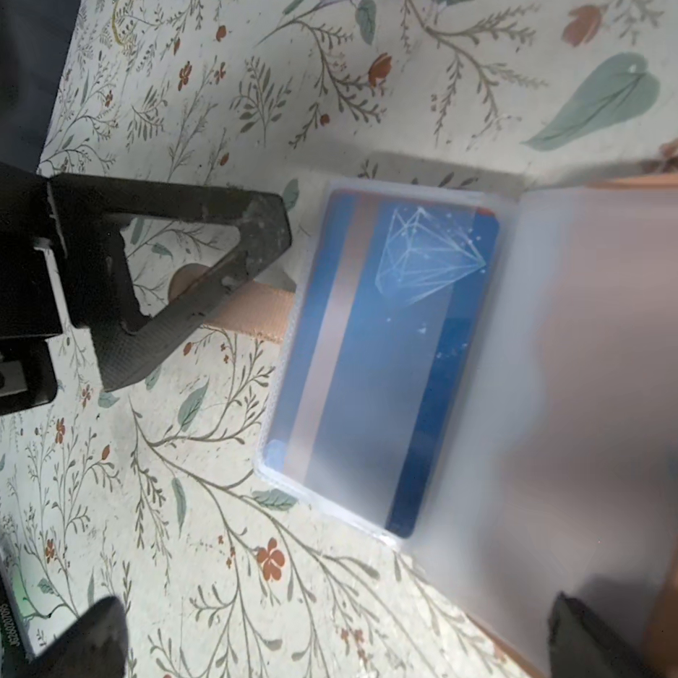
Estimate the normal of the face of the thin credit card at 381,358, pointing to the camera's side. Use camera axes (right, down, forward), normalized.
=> [-0.52, -0.15, -0.84]
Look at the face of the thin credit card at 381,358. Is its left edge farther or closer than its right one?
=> Farther.
